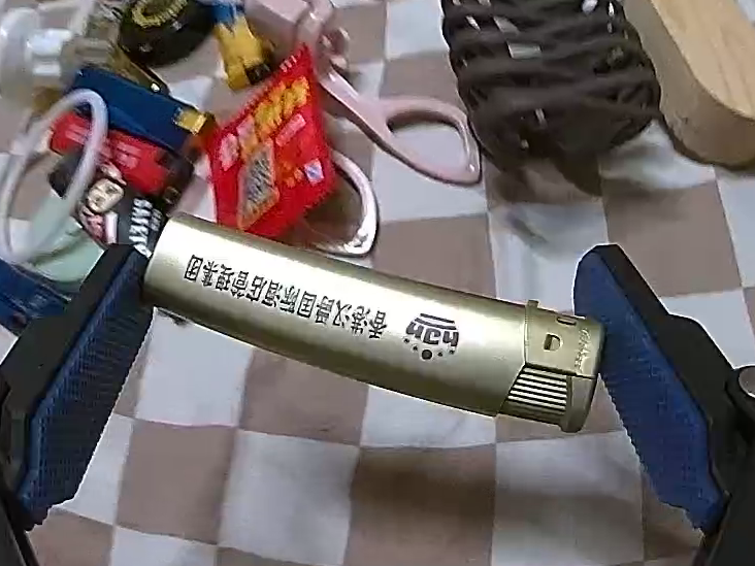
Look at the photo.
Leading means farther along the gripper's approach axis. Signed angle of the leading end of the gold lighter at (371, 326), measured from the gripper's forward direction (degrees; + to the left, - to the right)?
71
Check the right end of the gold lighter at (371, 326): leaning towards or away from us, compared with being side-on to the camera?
towards
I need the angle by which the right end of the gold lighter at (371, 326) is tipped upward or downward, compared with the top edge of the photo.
down by 16°
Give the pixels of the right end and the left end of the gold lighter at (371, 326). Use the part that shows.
(596, 381) and (152, 250)
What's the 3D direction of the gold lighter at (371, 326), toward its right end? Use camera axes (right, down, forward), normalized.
x=0.94, y=0.27, z=-0.19
